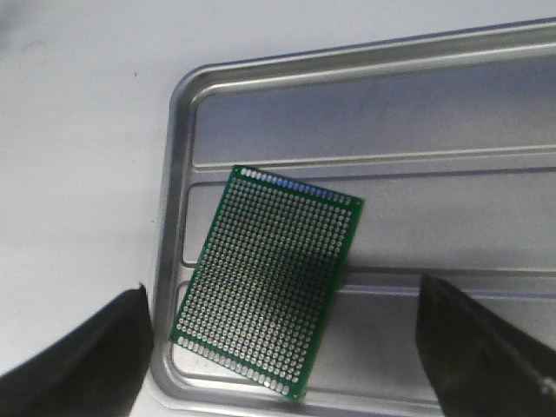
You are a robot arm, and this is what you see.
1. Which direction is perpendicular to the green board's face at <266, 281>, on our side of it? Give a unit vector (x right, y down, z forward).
(-0.30, -0.22, -0.93)
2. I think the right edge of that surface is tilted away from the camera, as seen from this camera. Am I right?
no
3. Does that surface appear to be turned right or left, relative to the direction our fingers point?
left
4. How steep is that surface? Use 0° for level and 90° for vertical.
0 deg
